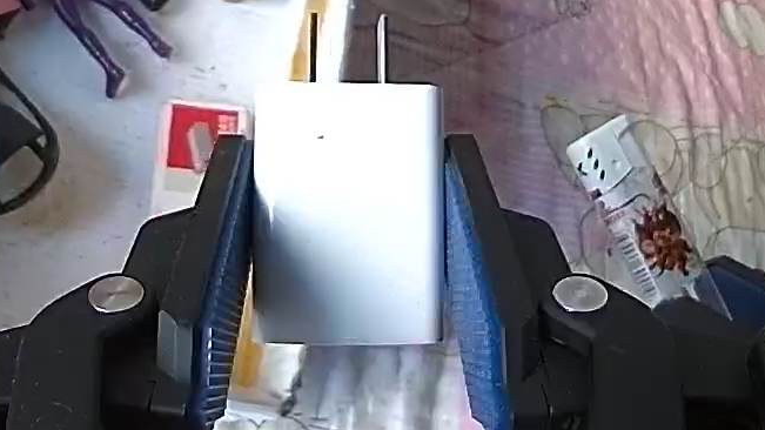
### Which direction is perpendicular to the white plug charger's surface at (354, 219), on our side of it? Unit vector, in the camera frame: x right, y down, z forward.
(0.06, 0.00, -1.00)

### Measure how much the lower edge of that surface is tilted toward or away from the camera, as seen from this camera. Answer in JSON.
{"direction": "none", "degrees": 0}

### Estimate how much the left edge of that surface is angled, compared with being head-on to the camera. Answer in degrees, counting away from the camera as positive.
-1

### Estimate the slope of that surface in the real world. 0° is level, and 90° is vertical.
23 degrees

